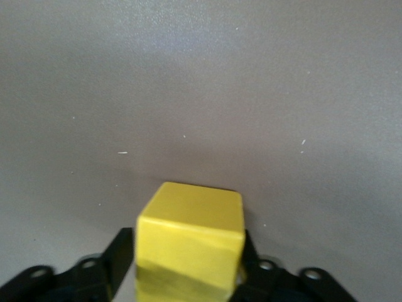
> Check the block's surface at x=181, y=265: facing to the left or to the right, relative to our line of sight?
To the left.
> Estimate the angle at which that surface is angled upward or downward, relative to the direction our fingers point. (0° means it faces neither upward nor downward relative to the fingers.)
7° downward.
